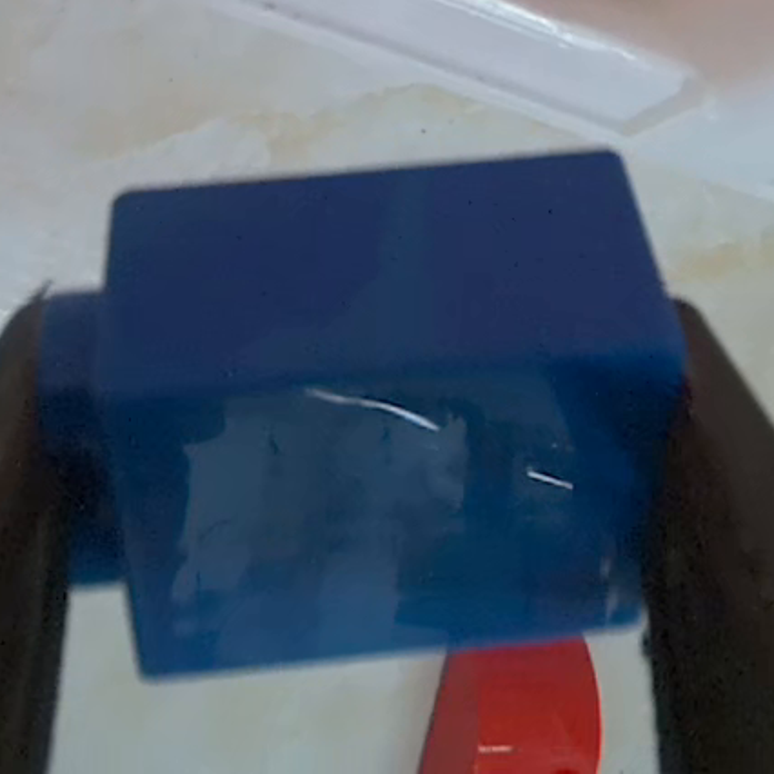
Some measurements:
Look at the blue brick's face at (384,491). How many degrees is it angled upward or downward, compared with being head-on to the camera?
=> 53° downward
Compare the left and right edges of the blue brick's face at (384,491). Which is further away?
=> The right edge
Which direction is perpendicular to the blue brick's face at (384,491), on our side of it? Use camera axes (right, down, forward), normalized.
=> [0.11, 0.75, -0.65]
